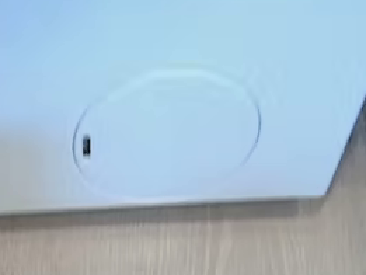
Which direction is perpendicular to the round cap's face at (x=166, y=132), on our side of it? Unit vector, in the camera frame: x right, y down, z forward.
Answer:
(0.09, 0.76, -0.64)
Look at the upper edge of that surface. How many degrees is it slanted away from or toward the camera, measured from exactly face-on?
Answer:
toward by 49°
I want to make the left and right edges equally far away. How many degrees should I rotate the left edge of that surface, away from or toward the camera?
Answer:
turn it away from the camera by 7°
